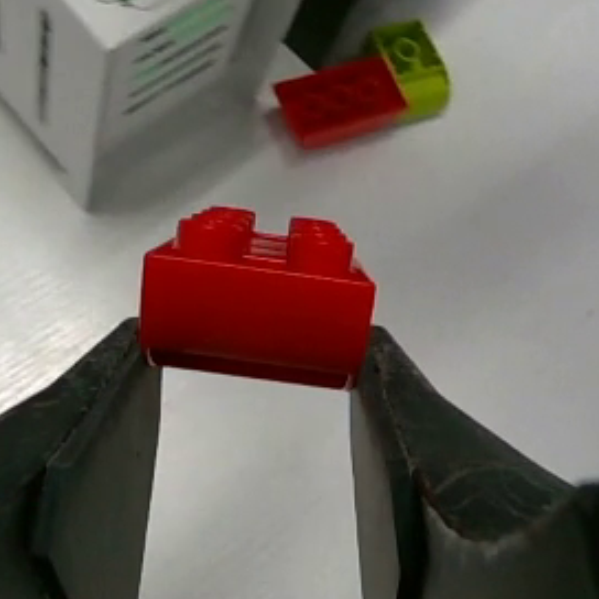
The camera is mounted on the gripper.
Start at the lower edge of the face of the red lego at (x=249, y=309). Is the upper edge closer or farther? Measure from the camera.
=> Closer
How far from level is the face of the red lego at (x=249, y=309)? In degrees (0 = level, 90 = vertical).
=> 32°
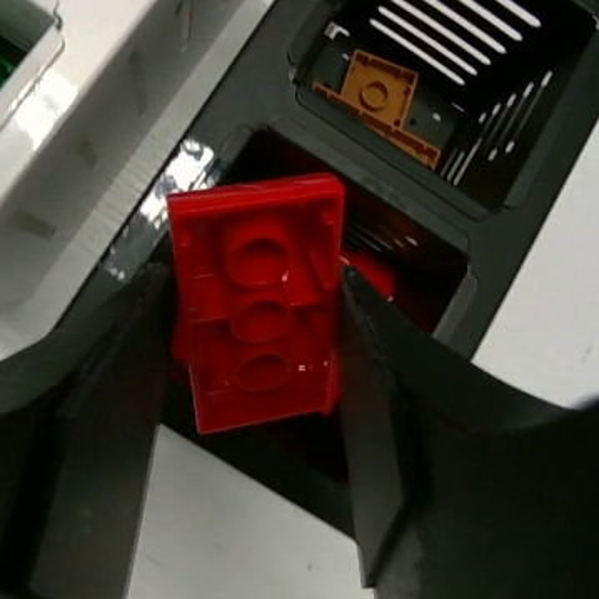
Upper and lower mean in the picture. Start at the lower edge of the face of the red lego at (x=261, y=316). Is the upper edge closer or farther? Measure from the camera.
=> Closer
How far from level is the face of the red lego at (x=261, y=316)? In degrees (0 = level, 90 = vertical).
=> 31°
